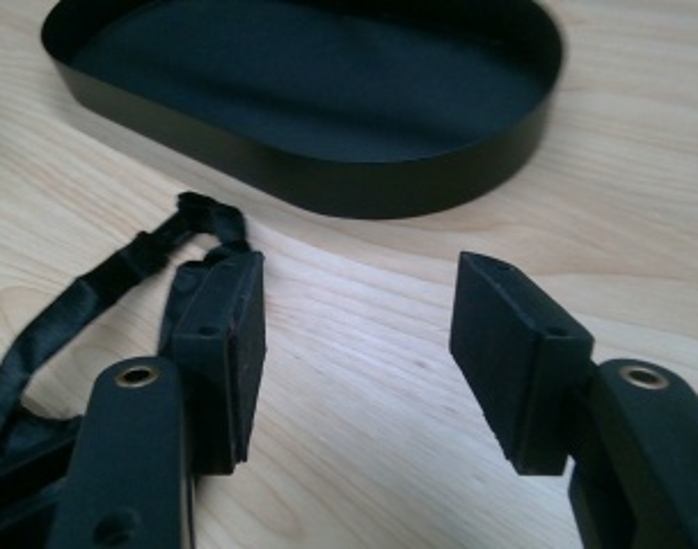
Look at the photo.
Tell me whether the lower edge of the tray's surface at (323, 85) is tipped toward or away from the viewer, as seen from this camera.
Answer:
toward the viewer
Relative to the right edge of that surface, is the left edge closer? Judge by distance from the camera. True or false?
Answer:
false
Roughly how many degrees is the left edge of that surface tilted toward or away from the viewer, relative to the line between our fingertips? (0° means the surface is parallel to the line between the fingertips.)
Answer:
8 degrees away from the viewer
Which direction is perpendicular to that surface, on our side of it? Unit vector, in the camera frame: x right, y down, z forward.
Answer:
[-0.09, -0.60, -0.80]
